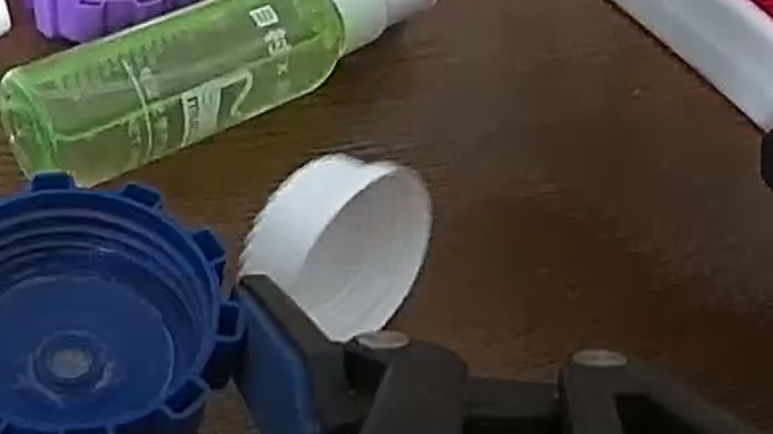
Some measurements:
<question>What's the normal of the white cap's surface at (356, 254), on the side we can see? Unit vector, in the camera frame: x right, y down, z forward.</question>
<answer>(0.73, 0.42, -0.54)</answer>
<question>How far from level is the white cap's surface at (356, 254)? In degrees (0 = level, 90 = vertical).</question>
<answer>79 degrees</answer>
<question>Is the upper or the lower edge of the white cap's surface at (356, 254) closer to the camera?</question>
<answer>upper</answer>
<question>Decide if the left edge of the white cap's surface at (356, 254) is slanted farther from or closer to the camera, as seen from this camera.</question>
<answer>closer</answer>
